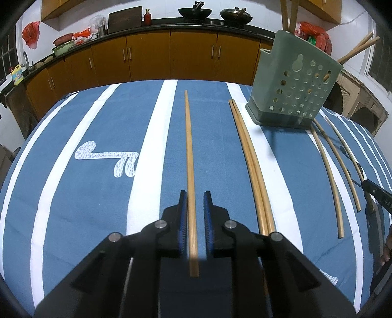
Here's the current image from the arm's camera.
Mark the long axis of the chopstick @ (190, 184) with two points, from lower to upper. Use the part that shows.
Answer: (195, 277) and (187, 90)
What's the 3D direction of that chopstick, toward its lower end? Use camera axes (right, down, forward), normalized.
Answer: x=0.06, y=0.77, z=-0.63
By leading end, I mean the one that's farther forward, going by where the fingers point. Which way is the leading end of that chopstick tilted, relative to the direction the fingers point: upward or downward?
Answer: Upward.
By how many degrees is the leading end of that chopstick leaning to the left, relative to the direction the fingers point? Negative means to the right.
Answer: 4
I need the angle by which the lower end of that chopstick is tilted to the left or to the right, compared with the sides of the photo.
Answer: To the right by 3°.
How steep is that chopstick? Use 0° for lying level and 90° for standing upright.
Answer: 1°.
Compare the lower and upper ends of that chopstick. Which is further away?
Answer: The upper end.
